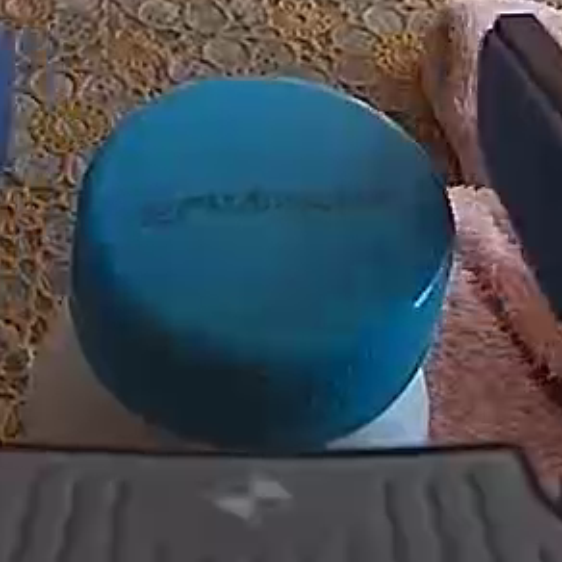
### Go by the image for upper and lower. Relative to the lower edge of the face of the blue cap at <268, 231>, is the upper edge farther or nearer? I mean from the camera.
Farther

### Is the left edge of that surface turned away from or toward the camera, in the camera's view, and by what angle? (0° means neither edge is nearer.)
Toward by 7 degrees

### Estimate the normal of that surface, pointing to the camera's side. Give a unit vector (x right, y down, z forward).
x=0.11, y=-0.40, z=-0.91

